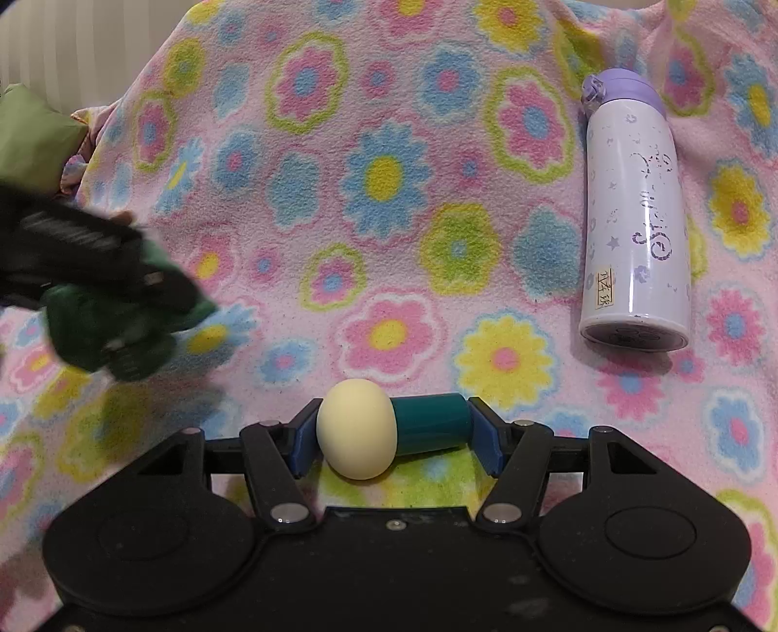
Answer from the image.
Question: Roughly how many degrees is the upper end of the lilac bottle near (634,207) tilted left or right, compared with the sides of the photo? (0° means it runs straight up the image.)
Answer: left by 3°

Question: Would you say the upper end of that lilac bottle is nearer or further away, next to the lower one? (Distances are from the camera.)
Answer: further away

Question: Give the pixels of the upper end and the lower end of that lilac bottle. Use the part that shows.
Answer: (615,68) and (630,349)

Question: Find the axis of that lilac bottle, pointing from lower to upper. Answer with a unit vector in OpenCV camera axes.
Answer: [0.24, -0.95, 0.18]

